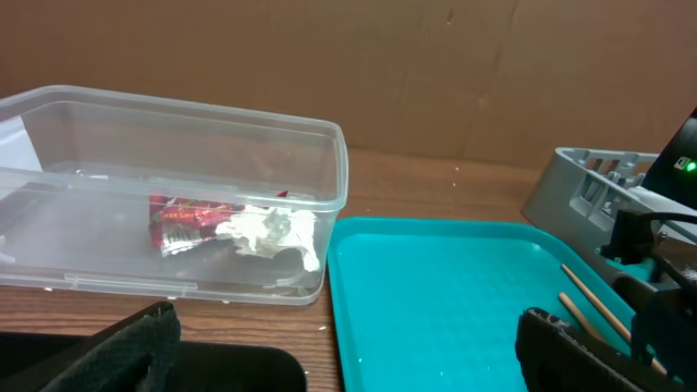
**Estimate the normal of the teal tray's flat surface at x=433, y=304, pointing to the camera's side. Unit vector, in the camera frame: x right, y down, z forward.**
[0.16, -0.85, -0.51]

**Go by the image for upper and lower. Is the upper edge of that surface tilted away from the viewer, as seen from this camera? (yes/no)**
yes

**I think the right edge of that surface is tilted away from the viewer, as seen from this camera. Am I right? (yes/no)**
yes

